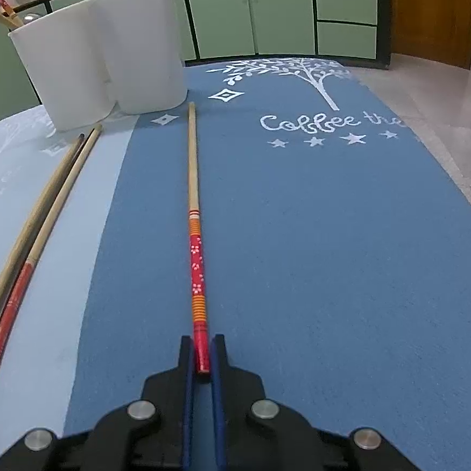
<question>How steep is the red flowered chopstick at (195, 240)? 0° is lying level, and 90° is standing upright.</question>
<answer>1°.</answer>
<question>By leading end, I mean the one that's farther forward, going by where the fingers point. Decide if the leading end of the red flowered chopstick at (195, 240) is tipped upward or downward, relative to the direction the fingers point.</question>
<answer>Up.</answer>
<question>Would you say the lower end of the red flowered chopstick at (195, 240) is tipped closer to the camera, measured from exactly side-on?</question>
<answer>Yes.</answer>
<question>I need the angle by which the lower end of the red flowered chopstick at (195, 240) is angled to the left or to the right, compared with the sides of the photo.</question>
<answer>2° right.</answer>
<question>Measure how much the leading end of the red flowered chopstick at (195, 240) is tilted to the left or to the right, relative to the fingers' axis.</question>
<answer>3° left.</answer>
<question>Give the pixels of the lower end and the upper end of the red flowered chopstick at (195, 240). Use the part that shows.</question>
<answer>(202, 377) and (190, 103)</answer>
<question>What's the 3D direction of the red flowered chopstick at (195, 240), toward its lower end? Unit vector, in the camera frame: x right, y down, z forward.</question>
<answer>x=0.11, y=0.72, z=-0.68</answer>
